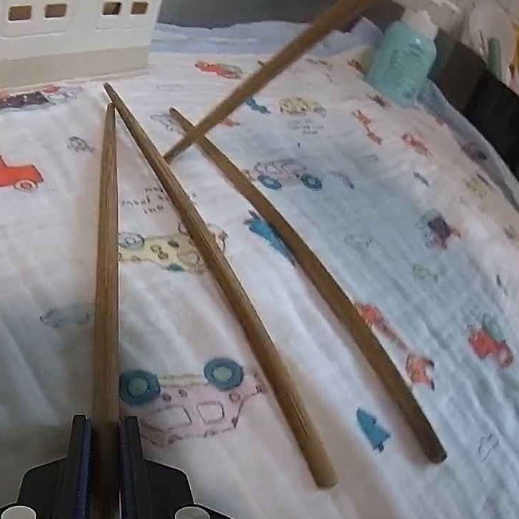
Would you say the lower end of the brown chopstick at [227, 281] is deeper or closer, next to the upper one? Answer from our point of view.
Closer
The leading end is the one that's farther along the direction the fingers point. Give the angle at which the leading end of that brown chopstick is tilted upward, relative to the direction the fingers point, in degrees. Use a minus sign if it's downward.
42
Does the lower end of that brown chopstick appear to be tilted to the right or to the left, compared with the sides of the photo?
Right
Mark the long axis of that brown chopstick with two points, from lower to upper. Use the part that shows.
[329, 487] and [104, 85]
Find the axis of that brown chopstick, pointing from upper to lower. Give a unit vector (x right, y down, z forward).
x=0.47, y=0.74, z=-0.48
